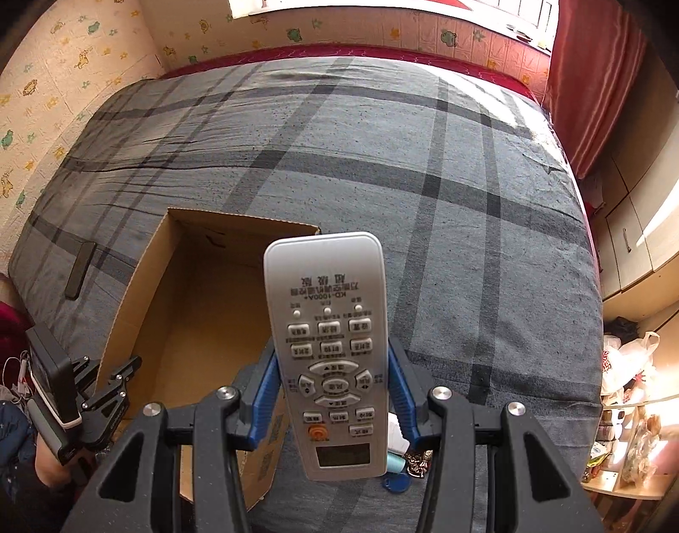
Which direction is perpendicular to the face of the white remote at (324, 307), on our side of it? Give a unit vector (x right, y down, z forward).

(-0.03, -0.01, -1.00)

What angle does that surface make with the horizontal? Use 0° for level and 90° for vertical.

26 degrees

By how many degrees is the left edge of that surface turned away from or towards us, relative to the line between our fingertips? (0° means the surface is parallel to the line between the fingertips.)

away by 3 degrees

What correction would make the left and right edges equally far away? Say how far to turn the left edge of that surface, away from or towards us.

turn it towards us by 5 degrees

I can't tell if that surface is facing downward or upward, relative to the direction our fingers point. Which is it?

up

